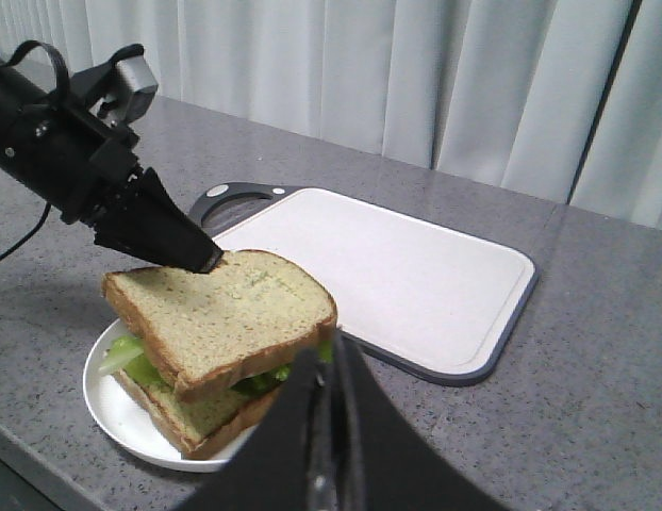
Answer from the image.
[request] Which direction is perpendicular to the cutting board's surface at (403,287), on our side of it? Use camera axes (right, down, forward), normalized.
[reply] x=0.08, y=-0.86, z=-0.51
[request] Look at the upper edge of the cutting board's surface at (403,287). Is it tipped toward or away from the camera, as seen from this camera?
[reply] away
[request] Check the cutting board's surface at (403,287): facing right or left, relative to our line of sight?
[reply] right
